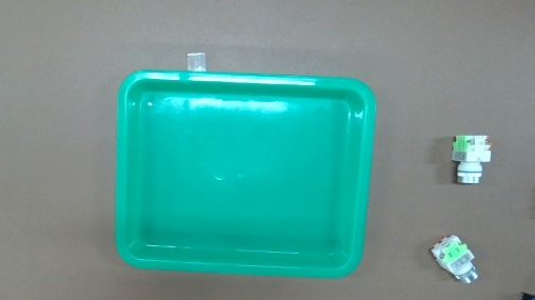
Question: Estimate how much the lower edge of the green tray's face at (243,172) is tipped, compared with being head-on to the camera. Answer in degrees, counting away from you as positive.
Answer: 6

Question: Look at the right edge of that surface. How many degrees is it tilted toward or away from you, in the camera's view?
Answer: away from me by 3 degrees

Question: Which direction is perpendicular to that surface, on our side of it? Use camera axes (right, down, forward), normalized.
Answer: [0.11, 0.05, -0.99]

